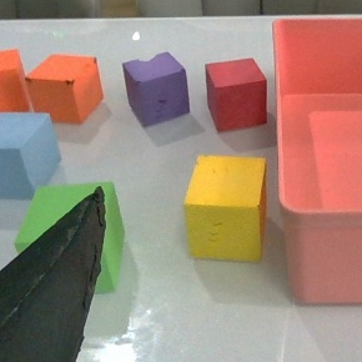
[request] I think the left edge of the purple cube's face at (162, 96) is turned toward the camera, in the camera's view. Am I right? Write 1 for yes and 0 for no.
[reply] 1
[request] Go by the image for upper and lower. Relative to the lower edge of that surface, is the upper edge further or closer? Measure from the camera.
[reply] closer
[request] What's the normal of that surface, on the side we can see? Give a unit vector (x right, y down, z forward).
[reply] [0.39, 0.60, -0.70]
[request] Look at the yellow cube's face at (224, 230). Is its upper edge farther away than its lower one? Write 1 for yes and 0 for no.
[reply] 0
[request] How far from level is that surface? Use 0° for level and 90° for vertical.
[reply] 89 deg
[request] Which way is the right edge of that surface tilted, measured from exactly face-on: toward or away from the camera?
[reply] toward
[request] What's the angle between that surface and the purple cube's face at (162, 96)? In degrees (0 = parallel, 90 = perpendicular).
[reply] 34 deg
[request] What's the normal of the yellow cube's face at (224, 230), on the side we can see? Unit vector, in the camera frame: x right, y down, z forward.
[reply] [-0.19, 0.67, -0.72]
